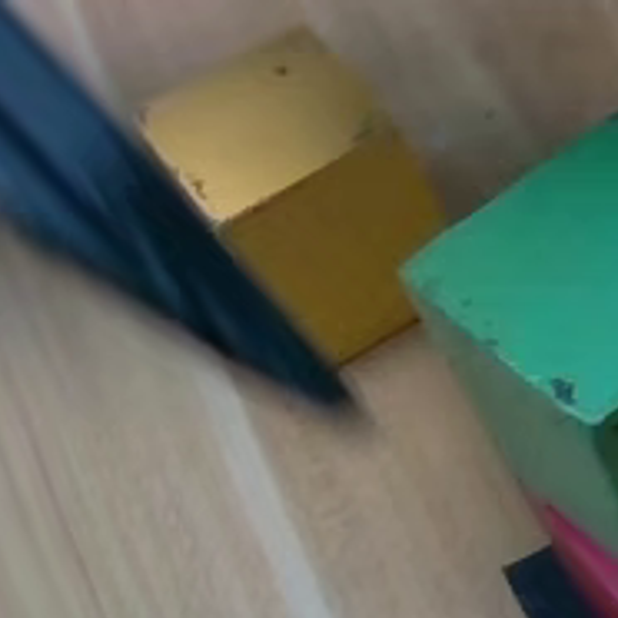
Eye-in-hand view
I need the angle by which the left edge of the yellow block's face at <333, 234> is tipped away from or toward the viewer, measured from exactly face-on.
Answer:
25 degrees toward
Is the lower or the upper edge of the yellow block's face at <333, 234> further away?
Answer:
lower
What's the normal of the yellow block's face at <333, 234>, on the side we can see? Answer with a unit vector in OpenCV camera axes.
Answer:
[0.38, 0.44, -0.81]
